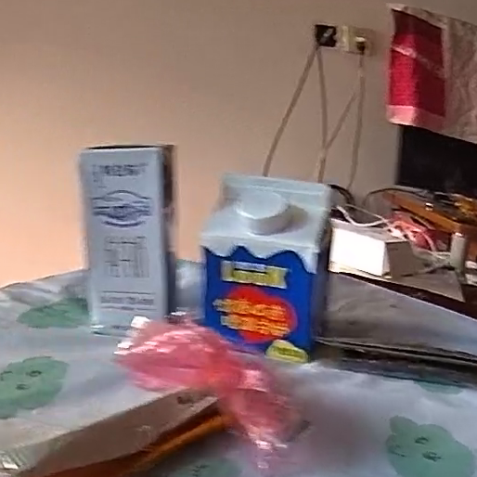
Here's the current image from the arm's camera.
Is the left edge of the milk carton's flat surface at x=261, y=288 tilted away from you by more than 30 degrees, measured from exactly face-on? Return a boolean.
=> False
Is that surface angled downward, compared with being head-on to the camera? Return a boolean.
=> True
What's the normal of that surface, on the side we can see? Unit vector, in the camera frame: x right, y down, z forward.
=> [-0.30, 0.16, -0.94]
